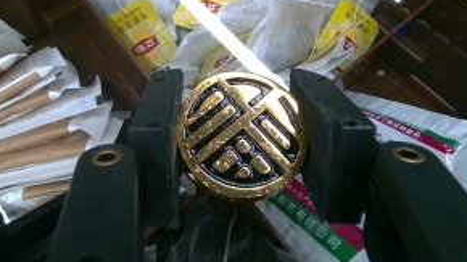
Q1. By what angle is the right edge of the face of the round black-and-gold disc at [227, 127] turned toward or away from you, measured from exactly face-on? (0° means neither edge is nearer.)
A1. 3 degrees away

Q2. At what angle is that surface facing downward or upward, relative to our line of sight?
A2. 21 degrees up

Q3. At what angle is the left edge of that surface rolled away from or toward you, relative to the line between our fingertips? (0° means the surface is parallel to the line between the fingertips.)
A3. 0 degrees

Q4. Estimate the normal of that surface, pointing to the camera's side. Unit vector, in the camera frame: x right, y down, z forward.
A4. x=0.07, y=-0.35, z=-0.93

